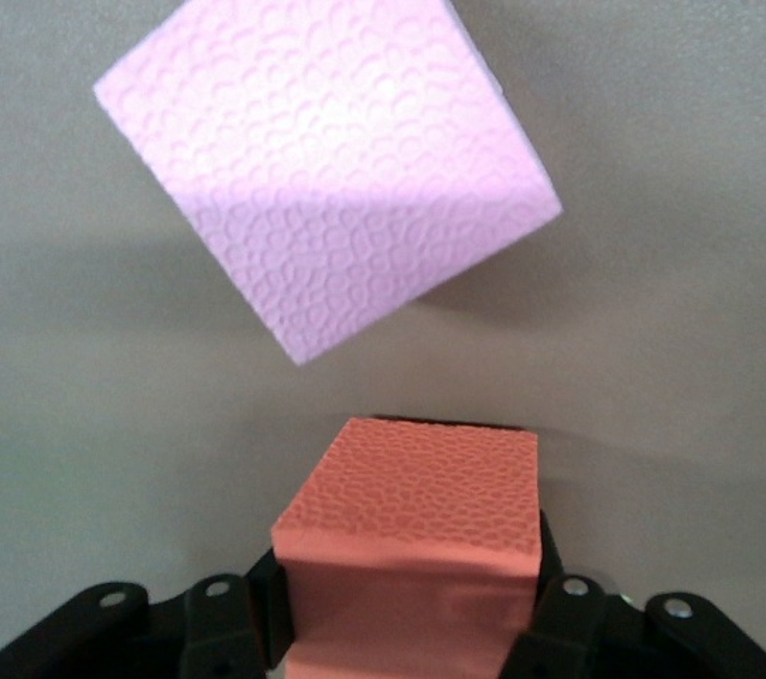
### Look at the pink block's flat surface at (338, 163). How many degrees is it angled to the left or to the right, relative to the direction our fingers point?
Left by 8 degrees

